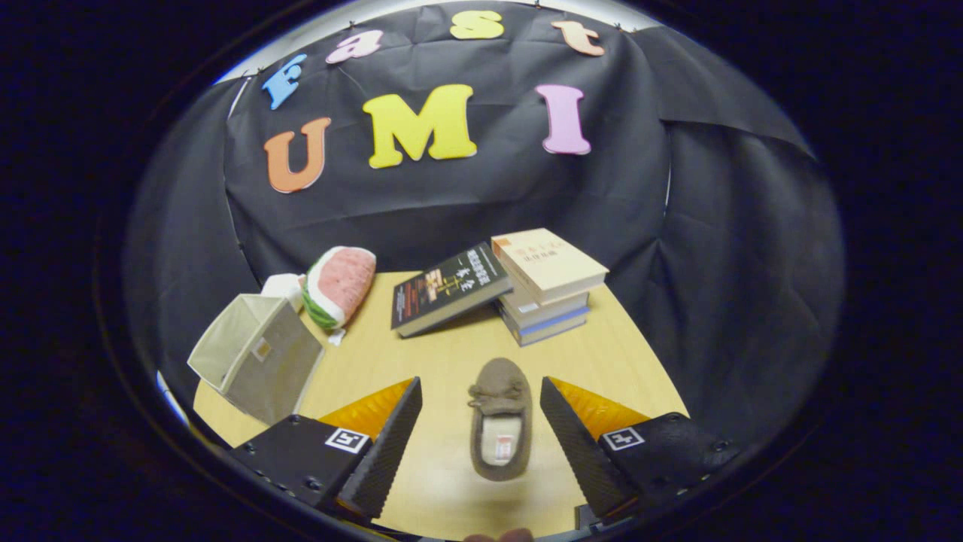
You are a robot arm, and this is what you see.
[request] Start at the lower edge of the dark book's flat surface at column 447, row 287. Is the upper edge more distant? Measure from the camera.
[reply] yes
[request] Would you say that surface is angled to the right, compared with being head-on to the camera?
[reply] no
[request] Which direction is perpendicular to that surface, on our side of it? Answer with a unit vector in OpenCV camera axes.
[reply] x=-0.39, y=-0.70, z=-0.59
